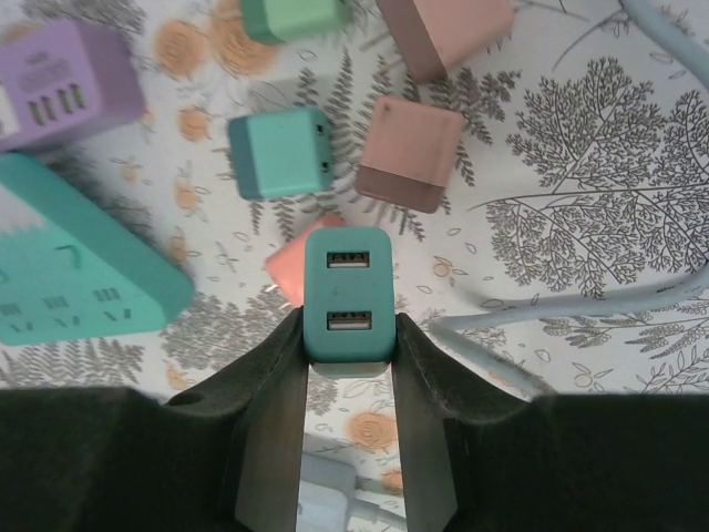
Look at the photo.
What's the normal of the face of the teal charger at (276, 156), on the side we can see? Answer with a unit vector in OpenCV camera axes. (-0.22, 0.28, -0.93)
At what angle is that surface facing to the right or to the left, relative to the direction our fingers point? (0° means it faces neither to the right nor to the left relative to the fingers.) 14 degrees left
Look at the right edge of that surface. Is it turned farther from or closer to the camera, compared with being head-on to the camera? closer
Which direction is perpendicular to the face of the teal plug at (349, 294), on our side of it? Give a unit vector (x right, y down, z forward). (-0.03, -0.29, -0.96)
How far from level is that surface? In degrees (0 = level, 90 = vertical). 36 degrees
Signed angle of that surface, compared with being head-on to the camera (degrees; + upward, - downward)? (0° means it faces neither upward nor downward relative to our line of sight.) 13
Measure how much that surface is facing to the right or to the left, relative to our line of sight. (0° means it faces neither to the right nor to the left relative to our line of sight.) 2 degrees left
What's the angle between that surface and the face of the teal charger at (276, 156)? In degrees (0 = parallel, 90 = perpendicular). 35 degrees
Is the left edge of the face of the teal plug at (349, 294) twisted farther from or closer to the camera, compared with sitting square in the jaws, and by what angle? 1 degree farther
